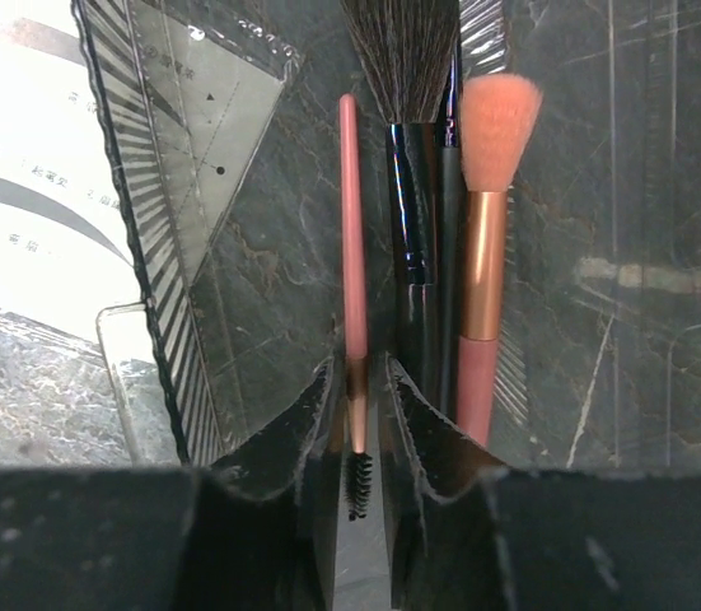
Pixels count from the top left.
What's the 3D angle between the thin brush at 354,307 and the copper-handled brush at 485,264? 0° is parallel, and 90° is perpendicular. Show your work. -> Ends: upper 347,94; lower 361,519
Axis, lower to upper (right, down, forward): [-0.04, -0.98, -0.22]
Other ends: upper 496,74; lower 473,443
Other axis, lower to upper: [-0.01, -0.96, -0.28]
Result: 4 deg.
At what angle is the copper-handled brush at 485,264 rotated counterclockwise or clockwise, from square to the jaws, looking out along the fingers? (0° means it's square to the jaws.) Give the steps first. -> Ends: upper 496,74; lower 473,443
Axis, lower to upper (right, down, forward): [-0.01, -0.96, -0.28]
Fingers: [0.02, -0.77, 0.63]
Result: 0 deg.
